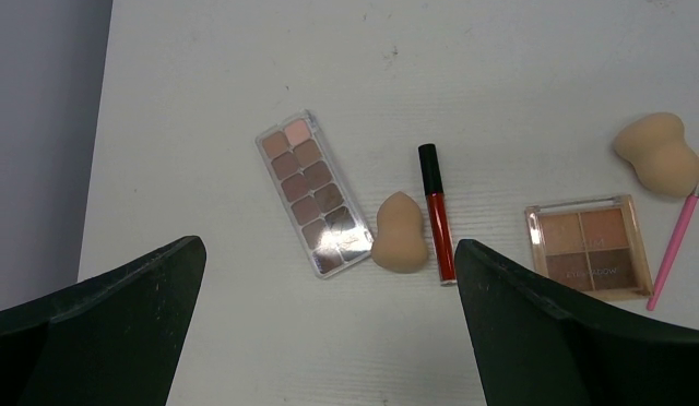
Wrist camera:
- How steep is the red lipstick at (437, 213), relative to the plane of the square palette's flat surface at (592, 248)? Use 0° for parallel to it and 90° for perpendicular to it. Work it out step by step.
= Ends: upper (426, 144); lower (449, 284)
Axis, lower to upper (right, down, forward): (-0.12, -0.98, 0.19)
Other normal: (-0.23, -0.19, -0.96)
Result: 2°
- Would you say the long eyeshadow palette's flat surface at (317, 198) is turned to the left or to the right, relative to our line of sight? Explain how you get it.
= Normal (right, down, forward): (-0.23, -0.19, -0.95)
Result: to the left
